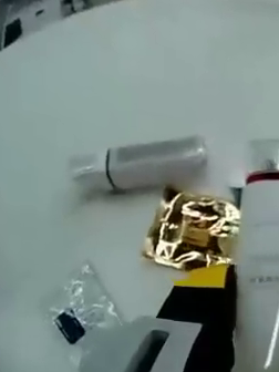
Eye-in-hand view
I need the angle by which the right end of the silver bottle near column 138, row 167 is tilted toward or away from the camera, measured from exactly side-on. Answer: 14 deg toward the camera
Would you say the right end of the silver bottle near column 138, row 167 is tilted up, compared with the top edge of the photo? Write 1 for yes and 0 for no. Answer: 1
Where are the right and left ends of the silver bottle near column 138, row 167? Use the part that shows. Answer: column 208, row 155 and column 71, row 180
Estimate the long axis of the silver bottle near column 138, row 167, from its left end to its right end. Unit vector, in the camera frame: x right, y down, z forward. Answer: (0.96, -0.17, -0.22)
